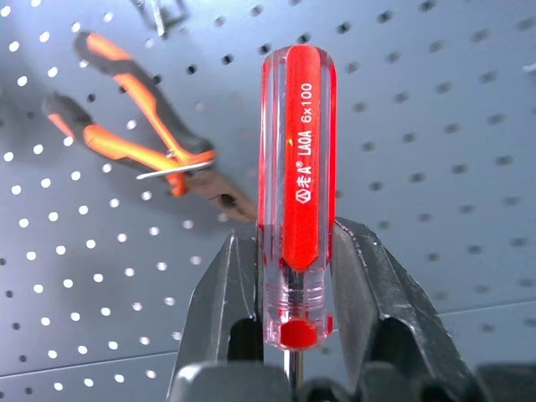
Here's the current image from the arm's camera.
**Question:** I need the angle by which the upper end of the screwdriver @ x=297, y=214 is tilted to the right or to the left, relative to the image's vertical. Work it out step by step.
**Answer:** Ends: upper x=304, y=44; lower x=290, y=388
Result: 2° to the right.

